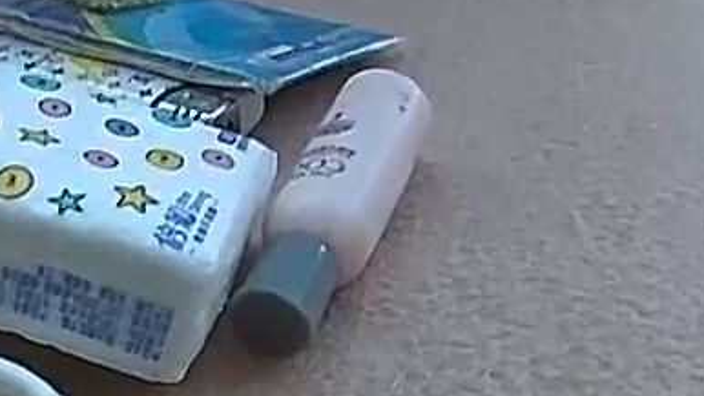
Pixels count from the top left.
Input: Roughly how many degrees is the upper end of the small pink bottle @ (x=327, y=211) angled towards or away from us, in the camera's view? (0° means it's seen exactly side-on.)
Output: 45 deg away
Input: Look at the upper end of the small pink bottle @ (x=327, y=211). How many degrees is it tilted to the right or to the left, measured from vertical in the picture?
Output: 26 deg right
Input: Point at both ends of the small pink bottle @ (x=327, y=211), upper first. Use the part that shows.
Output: (x=395, y=70) and (x=259, y=353)
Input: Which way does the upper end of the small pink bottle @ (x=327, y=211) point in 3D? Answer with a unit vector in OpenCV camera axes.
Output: x=0.30, y=-0.64, z=0.70
